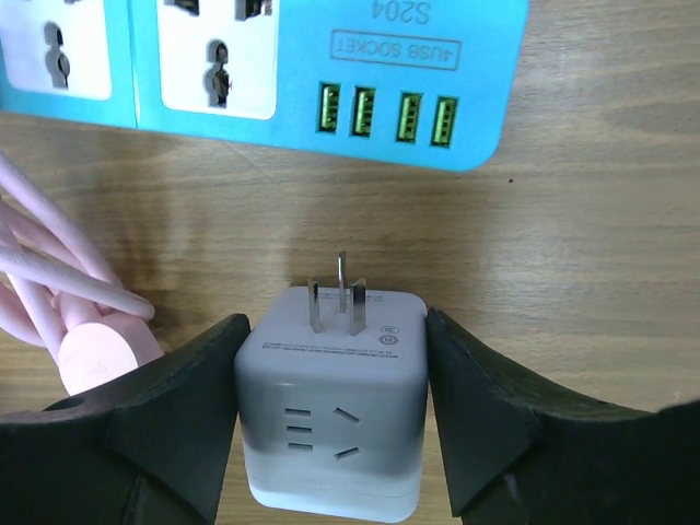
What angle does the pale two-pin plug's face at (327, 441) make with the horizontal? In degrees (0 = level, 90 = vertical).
2°
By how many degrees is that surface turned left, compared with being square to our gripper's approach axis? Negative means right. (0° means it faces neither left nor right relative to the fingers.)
8
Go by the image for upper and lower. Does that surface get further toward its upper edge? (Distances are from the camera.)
no
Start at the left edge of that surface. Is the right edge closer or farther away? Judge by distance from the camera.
closer
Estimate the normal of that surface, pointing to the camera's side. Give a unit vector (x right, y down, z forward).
x=-0.12, y=0.34, z=-0.93
